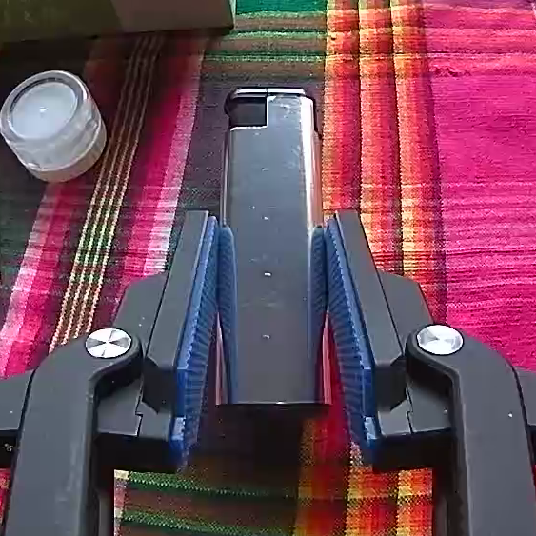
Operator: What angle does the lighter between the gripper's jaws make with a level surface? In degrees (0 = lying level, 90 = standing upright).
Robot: 3°
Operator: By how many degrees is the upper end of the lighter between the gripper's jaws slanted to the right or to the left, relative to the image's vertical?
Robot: to the left by 1°
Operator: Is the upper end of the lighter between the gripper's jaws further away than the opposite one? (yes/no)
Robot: yes
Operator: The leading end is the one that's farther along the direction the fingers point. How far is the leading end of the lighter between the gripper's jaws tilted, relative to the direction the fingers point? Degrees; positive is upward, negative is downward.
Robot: 38
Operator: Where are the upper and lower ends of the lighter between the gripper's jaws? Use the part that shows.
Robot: (271, 88) and (275, 409)
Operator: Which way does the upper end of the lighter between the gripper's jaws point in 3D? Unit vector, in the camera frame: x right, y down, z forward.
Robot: x=-0.01, y=-0.94, z=0.33
